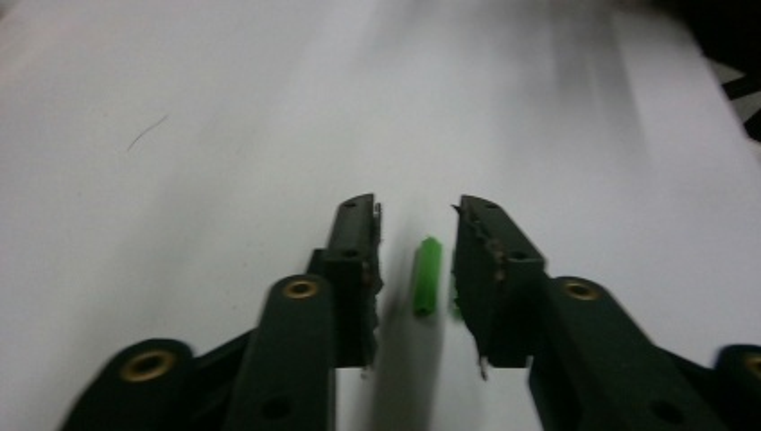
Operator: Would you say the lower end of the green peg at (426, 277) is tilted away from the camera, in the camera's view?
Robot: no
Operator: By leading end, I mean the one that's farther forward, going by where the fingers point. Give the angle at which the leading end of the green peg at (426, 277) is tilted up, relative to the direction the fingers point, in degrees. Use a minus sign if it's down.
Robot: 38
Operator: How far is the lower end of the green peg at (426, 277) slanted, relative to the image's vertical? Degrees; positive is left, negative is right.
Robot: 5
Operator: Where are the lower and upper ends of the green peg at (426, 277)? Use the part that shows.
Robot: (423, 317) and (430, 237)
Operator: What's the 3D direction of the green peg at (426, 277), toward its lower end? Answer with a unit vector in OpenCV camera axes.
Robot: [-0.15, 0.81, -0.56]
